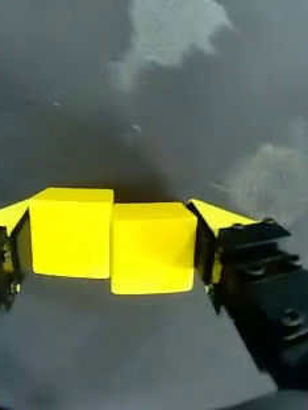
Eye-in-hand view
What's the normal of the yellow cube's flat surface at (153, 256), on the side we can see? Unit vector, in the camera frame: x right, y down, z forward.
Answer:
x=0.09, y=0.23, z=-0.97
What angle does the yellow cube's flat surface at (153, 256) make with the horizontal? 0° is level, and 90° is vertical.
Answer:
2°
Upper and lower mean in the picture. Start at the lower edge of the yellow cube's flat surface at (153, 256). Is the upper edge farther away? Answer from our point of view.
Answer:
no
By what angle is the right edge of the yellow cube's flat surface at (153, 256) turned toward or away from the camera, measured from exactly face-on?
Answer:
5° away
